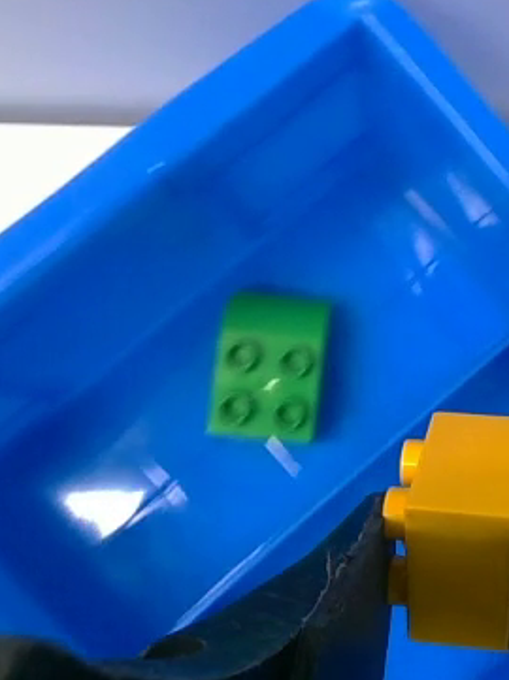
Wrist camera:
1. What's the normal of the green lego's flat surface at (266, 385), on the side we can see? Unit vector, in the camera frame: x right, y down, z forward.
x=-0.15, y=-0.12, z=-0.98
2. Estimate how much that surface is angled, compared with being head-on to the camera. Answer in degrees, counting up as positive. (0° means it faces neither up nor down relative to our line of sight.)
3
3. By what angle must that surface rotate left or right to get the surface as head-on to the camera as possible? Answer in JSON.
{"turn": "right", "degrees": 8}
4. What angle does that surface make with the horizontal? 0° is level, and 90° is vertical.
1°
